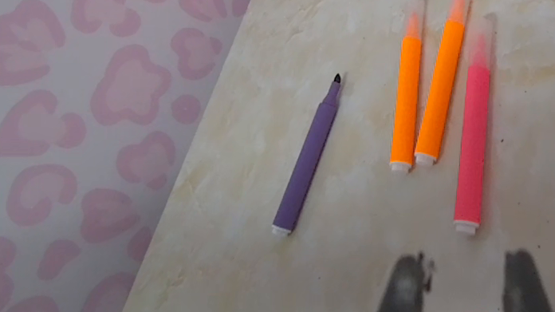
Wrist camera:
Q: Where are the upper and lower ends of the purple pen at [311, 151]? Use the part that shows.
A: [340, 75] and [279, 236]
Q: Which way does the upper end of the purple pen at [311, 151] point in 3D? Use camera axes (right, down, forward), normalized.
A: (0.36, -0.93, 0.06)
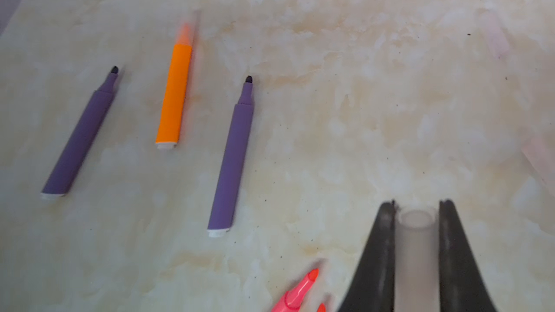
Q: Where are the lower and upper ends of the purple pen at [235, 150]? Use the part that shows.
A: [217, 236] and [250, 76]
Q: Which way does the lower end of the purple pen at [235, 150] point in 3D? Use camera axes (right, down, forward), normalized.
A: (-0.10, 0.99, -0.04)
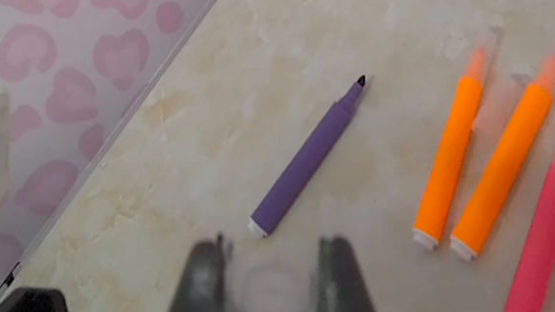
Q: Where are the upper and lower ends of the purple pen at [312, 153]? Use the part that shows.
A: [366, 77] and [255, 234]
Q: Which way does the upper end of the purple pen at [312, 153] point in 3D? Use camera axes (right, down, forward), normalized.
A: (0.64, -0.77, 0.03)
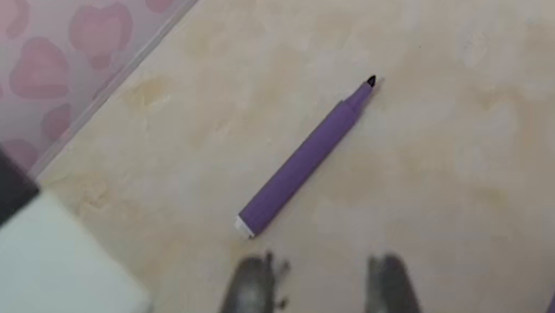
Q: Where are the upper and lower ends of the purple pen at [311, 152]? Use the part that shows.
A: [377, 78] and [241, 231]
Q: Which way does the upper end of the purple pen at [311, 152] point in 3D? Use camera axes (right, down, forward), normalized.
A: (0.71, -0.70, 0.07)
